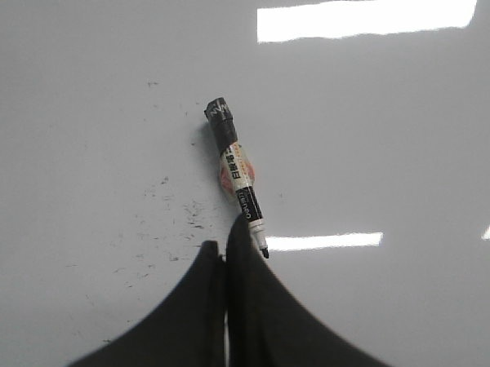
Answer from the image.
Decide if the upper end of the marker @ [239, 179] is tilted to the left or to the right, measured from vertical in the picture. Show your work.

Ends: upper [212, 100]; lower [266, 258]
Result: To the left

